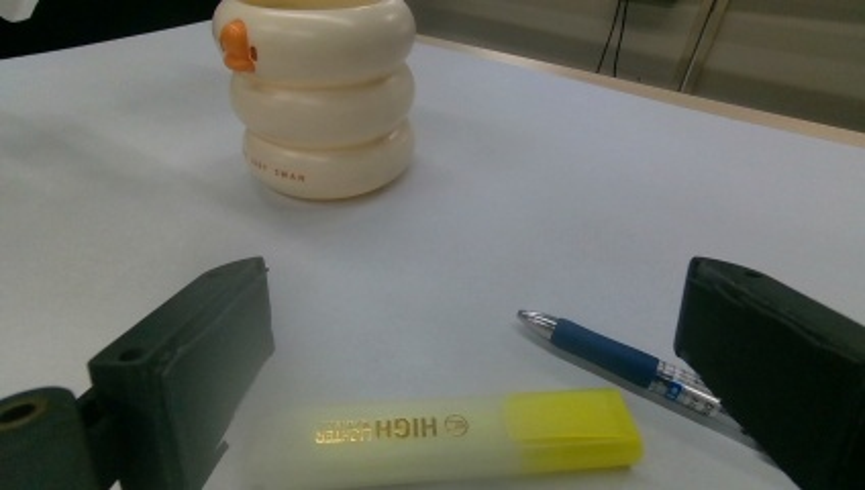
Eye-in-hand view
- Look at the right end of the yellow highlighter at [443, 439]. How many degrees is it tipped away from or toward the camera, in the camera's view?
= Away by 6 degrees
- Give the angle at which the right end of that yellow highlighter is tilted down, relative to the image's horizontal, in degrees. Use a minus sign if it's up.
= -3
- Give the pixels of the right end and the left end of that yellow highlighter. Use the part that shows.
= [637, 427] and [248, 449]
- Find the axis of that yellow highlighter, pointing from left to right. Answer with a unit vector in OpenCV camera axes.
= [1.00, -0.02, 0.08]
